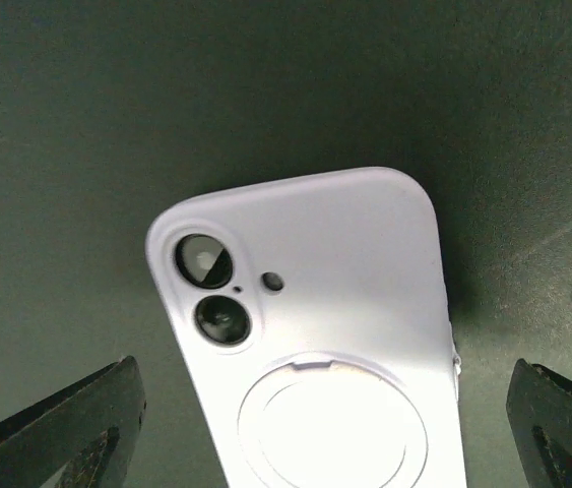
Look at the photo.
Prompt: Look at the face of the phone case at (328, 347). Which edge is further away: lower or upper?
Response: The lower edge.

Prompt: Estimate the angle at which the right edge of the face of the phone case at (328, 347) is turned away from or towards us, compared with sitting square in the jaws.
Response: 7° towards us.

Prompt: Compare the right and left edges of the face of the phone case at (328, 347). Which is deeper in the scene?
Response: The left edge.

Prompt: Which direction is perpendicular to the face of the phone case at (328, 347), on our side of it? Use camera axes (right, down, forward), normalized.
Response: (-0.23, 0.29, -0.93)

